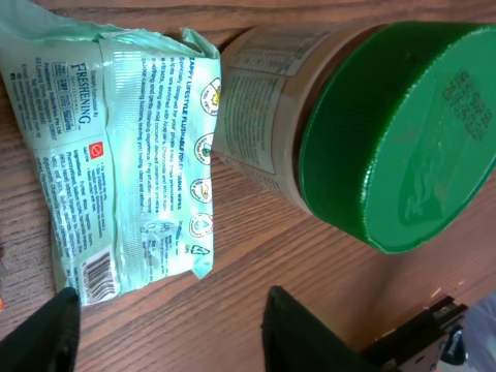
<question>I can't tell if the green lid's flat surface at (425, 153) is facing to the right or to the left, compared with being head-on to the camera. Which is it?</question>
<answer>Right</answer>
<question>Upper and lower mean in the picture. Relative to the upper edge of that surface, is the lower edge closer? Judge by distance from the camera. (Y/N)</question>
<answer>N</answer>
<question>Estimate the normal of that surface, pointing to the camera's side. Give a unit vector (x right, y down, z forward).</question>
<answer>x=0.59, y=0.38, z=-0.71</answer>
